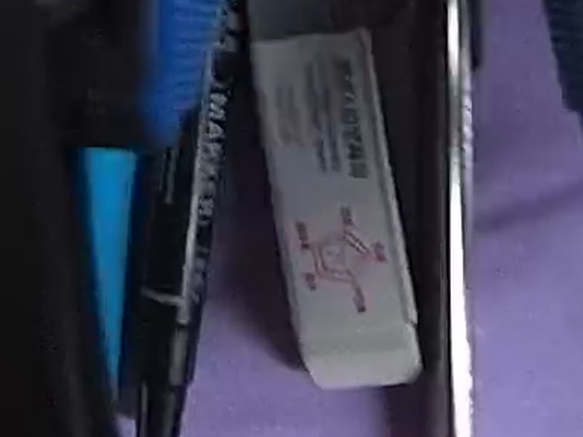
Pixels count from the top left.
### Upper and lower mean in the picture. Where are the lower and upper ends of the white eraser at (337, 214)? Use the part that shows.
(376, 387) and (304, 35)

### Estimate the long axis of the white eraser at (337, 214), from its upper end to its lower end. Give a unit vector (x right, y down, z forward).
(0.16, 0.97, 0.20)

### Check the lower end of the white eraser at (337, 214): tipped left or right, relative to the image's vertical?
Right

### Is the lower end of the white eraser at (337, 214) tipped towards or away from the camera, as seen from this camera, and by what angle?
Away by 12 deg

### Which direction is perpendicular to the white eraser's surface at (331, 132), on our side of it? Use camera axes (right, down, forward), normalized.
(-0.02, 0.15, -0.99)

